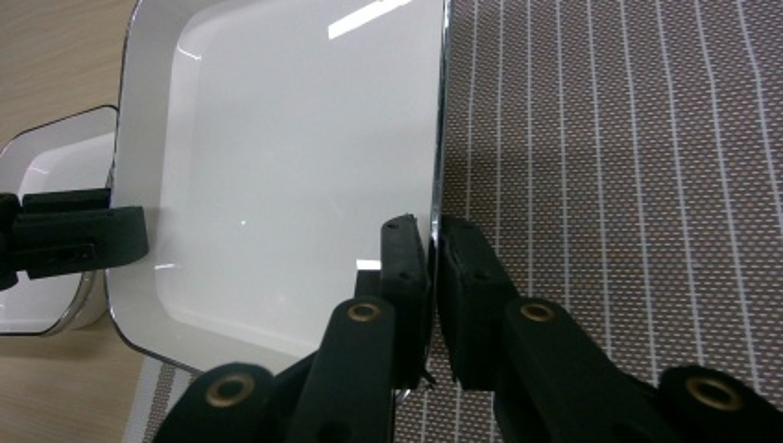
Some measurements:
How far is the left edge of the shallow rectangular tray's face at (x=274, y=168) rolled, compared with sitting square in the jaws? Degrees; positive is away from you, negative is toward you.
25
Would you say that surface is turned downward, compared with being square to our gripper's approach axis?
No
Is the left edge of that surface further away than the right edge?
Yes
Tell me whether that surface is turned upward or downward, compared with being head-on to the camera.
Up
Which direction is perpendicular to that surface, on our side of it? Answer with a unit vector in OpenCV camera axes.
x=-0.41, y=-0.10, z=-0.91
